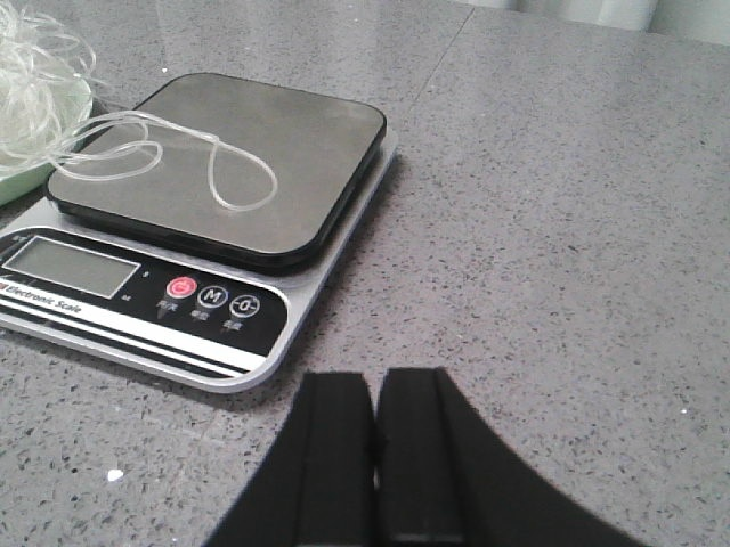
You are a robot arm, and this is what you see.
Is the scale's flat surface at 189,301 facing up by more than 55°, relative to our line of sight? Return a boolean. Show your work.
Normal (right, down, forward): x=0.01, y=-0.65, z=-0.76
Result: false

